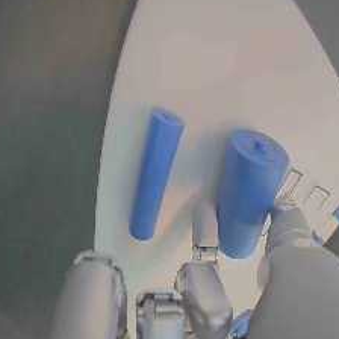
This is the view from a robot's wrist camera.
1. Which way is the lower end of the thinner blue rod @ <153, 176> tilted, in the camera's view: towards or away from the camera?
away
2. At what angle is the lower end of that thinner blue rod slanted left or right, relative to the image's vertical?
13 deg left
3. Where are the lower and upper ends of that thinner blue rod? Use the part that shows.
<140, 240> and <170, 112>
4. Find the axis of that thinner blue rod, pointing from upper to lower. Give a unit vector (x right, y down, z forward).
x=-0.29, y=0.87, z=0.39
